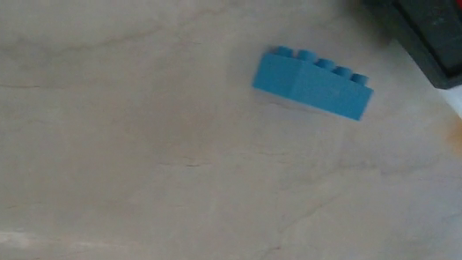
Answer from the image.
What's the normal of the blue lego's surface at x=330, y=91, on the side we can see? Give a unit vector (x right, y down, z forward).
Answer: (0.56, 0.30, -0.77)
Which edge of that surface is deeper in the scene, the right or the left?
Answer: Right.
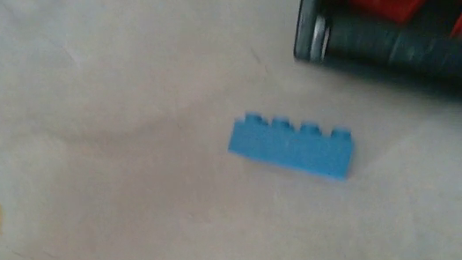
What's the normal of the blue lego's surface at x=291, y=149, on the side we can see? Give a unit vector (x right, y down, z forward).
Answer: (-0.33, -0.17, -0.93)
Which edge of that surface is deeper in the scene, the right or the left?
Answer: Left.
